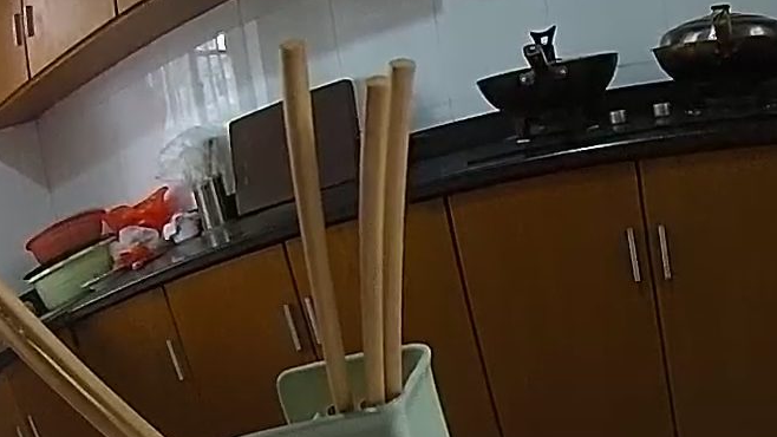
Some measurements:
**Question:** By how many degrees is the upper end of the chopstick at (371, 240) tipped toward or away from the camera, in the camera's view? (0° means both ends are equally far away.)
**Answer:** Toward by 34°

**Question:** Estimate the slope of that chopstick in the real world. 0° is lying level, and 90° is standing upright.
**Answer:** 62°

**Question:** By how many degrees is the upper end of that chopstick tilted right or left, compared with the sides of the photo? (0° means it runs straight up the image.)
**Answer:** Right by 1°

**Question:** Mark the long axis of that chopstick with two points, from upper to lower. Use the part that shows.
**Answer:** (380, 75) and (375, 407)

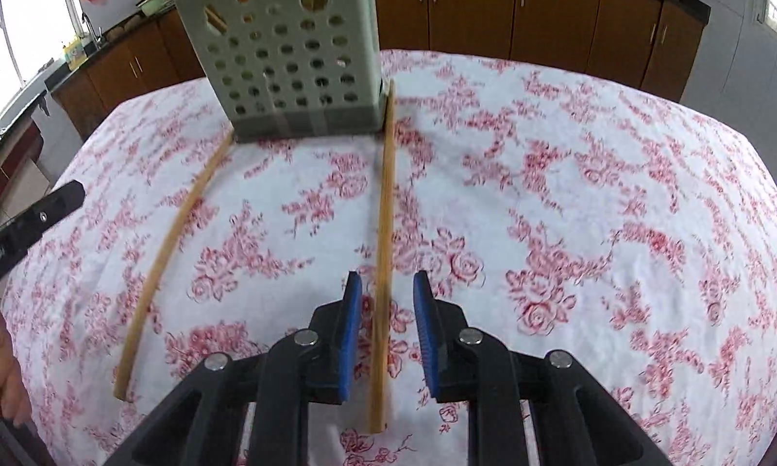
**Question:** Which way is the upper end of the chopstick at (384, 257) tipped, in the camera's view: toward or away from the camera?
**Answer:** Away

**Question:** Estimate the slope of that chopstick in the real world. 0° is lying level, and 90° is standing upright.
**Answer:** 1°

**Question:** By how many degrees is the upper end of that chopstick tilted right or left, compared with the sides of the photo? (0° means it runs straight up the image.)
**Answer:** Right by 3°

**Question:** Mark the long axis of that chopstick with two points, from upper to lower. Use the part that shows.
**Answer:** (392, 80) and (376, 433)

